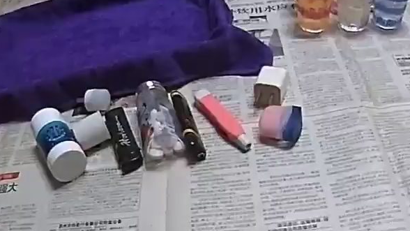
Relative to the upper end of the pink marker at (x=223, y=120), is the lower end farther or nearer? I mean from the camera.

nearer

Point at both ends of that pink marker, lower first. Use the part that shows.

(x=249, y=149) and (x=196, y=91)

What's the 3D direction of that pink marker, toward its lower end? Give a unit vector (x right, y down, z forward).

(0.50, 0.57, -0.65)

